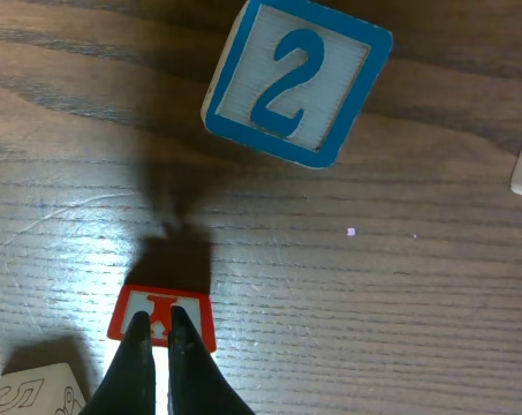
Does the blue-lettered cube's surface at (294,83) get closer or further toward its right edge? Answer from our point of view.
further

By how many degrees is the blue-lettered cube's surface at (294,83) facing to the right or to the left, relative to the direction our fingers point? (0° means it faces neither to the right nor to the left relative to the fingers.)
5 degrees left

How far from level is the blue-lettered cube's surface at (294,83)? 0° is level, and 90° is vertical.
1 degree

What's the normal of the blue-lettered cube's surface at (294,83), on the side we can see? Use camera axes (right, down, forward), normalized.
[0.18, 0.29, -0.94]

